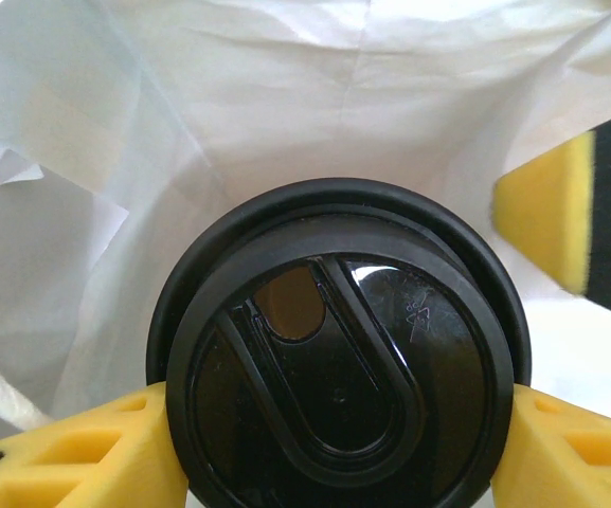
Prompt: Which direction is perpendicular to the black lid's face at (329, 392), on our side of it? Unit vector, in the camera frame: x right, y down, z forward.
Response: x=-0.06, y=0.08, z=-1.00

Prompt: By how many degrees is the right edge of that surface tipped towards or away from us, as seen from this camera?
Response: 0 degrees

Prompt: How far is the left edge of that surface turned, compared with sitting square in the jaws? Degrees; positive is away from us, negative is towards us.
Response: -2

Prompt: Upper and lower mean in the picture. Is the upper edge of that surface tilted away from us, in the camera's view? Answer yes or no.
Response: no

